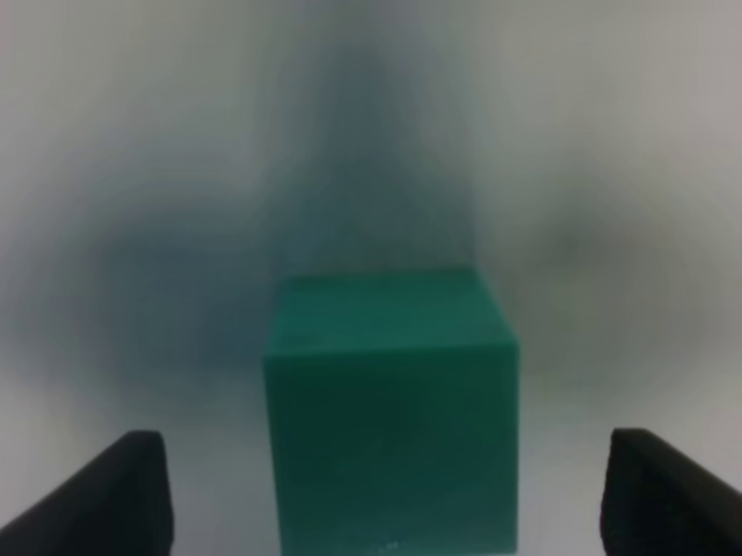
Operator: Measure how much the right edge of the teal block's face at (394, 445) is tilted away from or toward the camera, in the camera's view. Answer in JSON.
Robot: {"direction": "away", "degrees": 3}
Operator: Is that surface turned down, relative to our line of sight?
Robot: Yes.
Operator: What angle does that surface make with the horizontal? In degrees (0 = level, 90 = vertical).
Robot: 2 degrees.
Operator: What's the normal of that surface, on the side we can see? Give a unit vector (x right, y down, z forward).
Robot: (0.02, 0.26, -0.96)
